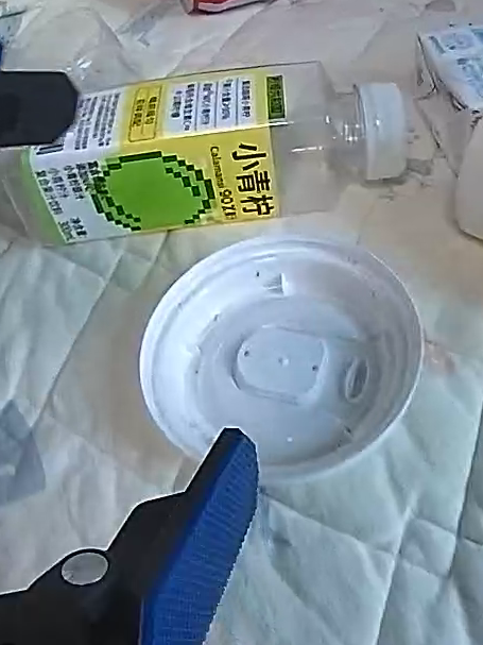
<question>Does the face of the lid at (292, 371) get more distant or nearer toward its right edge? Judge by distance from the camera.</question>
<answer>Nearer.</answer>
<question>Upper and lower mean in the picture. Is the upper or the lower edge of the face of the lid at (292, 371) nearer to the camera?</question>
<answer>Lower.</answer>
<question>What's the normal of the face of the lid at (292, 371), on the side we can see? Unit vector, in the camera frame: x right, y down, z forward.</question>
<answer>(-0.21, -0.54, -0.81)</answer>
